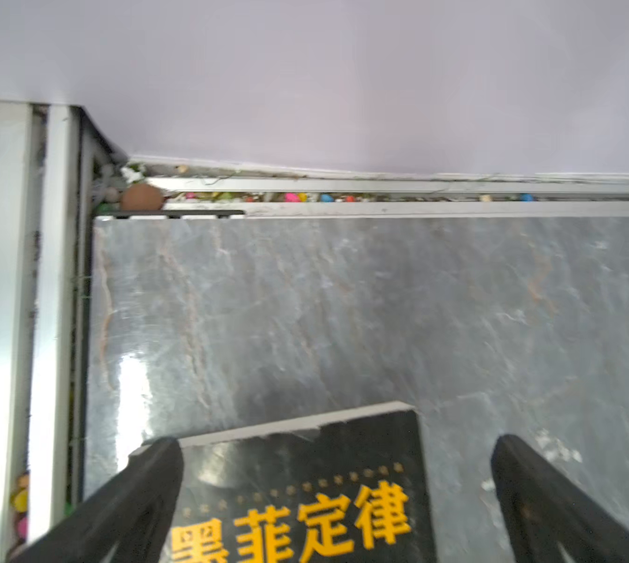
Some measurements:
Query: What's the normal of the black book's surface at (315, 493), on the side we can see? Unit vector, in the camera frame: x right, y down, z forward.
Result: [0.13, -0.13, -0.98]
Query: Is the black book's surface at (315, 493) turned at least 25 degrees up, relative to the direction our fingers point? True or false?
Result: True
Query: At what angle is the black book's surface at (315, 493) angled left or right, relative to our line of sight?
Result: 8 degrees right
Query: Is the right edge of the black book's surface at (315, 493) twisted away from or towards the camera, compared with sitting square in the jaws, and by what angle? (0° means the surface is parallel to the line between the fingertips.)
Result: 9 degrees away
